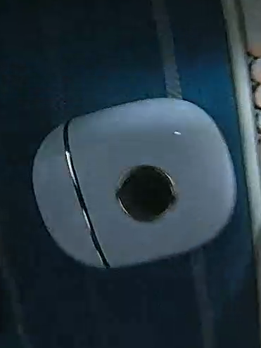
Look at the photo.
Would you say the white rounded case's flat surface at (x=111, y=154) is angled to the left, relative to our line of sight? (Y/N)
Y
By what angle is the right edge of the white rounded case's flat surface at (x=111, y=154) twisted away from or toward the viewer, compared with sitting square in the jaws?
toward the viewer by 8°
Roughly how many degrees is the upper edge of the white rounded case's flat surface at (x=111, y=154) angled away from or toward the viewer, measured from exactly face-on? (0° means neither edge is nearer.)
toward the viewer by 12°
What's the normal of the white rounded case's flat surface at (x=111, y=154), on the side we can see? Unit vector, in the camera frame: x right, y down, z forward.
x=-0.12, y=0.25, z=-0.96
